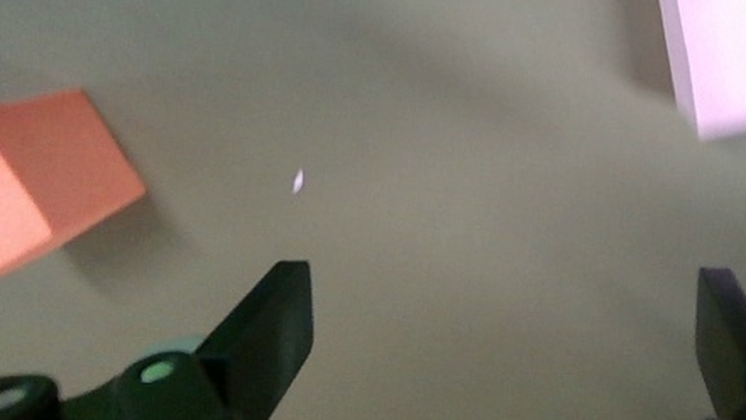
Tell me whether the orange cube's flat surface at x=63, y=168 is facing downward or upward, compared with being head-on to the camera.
Up.
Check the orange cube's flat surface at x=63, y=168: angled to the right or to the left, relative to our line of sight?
Right.
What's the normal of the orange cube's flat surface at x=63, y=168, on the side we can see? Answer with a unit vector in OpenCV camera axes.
x=0.77, y=-0.45, z=-0.45
